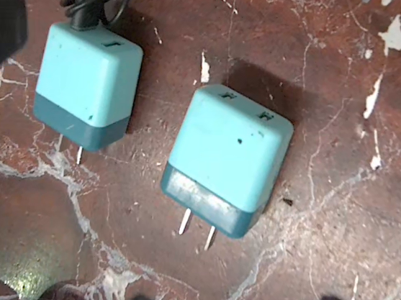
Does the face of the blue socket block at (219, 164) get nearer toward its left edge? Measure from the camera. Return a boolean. False
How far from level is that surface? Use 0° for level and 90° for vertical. 2 deg.
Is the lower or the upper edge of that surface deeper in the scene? Lower.
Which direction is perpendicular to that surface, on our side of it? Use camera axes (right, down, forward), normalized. x=-0.44, y=0.17, z=-0.88
